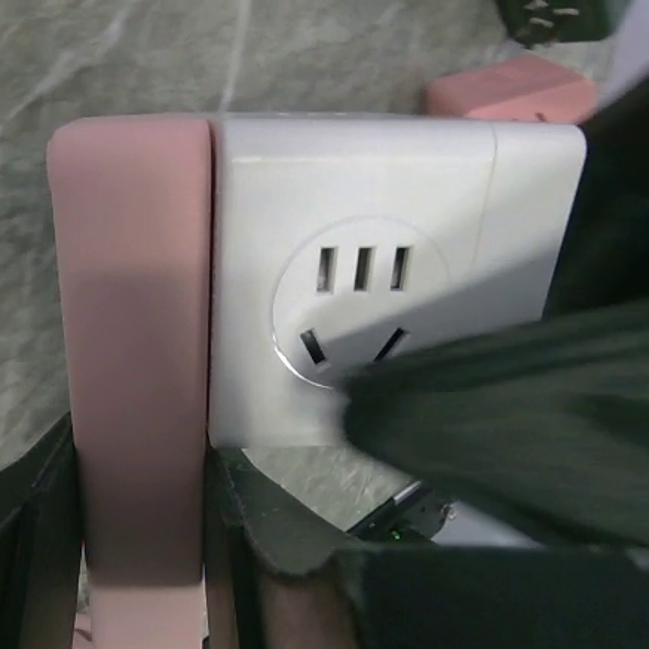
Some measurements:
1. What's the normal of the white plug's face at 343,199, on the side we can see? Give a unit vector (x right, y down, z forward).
x=0.28, y=0.34, z=-0.90
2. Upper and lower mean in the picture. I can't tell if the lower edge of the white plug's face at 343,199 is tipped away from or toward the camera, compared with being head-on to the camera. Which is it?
Away.
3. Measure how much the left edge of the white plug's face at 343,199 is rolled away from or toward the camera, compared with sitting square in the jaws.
Toward by 3°.
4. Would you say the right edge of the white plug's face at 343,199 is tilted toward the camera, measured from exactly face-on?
No.
